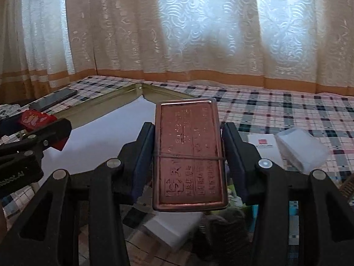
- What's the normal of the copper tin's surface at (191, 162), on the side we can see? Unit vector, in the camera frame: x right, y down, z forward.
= [-0.10, -0.43, -0.90]
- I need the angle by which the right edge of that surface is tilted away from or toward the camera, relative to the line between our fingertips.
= toward by 3 degrees
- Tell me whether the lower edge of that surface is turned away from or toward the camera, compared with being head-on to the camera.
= toward
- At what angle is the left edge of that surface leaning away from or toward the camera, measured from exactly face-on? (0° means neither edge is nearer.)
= away by 2 degrees
